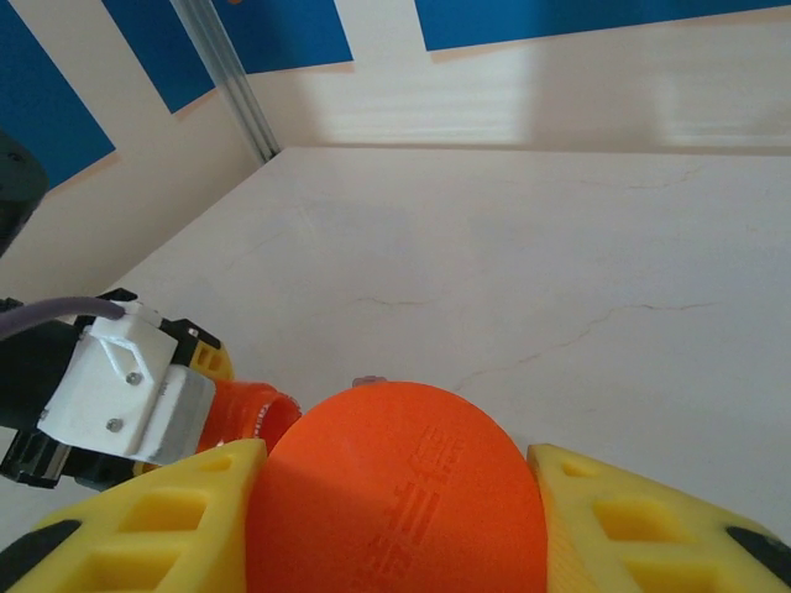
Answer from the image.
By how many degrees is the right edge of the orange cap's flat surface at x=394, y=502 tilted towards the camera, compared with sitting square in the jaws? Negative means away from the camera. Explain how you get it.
Normal (right, down, forward): [0.04, -0.51, -0.86]
Line between the fingertips: [1.00, 0.01, 0.00]
Result: -2

